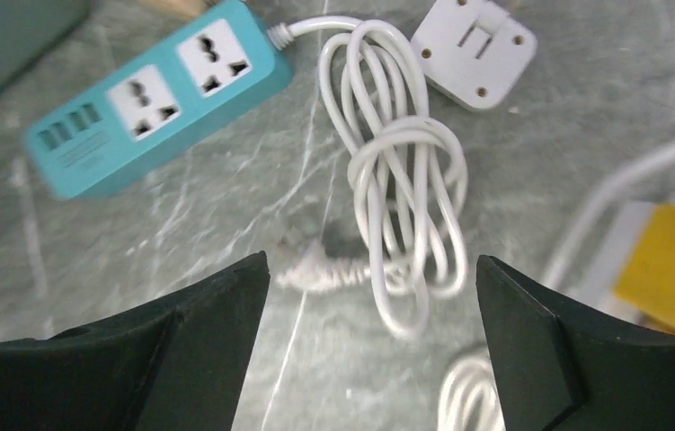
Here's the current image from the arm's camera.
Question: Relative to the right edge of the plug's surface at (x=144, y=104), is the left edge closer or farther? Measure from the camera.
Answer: Farther.

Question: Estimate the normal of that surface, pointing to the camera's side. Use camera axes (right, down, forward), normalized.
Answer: [-0.18, 0.10, -0.98]

